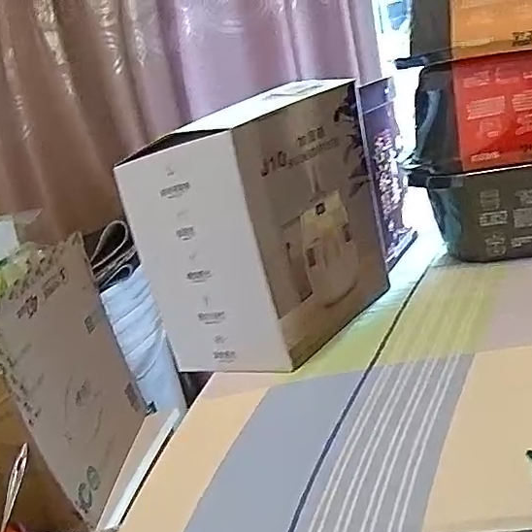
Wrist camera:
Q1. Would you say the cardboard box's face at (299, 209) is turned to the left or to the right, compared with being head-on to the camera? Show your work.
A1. Normal (right, down, forward): [0.70, -0.03, -0.71]
Result: right

